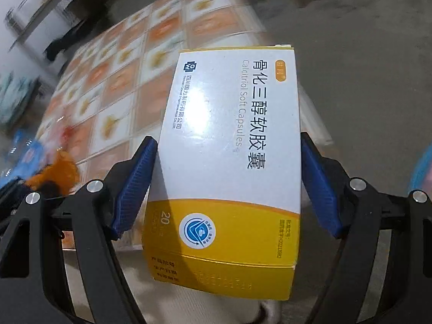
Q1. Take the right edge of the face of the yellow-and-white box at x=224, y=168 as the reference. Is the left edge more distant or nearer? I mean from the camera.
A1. More distant

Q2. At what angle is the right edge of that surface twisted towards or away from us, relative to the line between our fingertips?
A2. Towards by 10°

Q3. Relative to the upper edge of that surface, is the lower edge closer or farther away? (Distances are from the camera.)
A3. Closer

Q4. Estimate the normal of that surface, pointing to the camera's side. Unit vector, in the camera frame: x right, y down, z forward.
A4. [-0.19, -0.25, -0.95]

